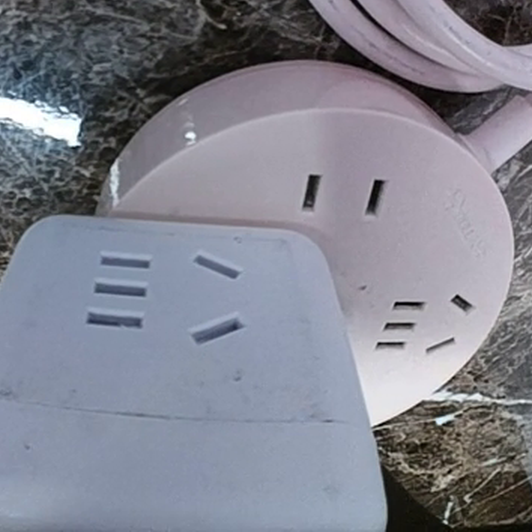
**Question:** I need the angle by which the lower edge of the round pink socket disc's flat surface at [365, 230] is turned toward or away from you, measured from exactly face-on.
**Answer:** Away by 35°.

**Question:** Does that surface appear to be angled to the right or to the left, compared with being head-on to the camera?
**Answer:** Right.

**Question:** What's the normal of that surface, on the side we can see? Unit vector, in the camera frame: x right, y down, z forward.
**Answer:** [0.12, 0.61, -0.78]

